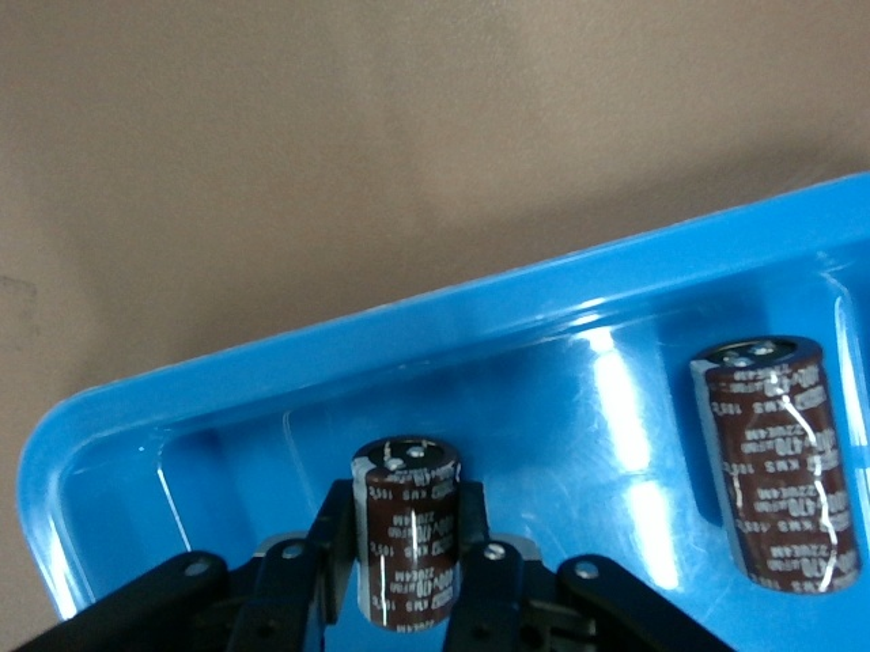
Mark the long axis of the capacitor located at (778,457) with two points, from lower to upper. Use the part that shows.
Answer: (808,592) and (753,338)
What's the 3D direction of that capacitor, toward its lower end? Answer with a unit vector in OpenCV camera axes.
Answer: x=0.30, y=0.95, z=0.13
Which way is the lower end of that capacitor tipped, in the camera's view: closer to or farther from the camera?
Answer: Farther from the camera
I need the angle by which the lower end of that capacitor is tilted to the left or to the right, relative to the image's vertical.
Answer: 12° to the right
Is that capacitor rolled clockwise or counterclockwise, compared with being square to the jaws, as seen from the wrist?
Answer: Counterclockwise
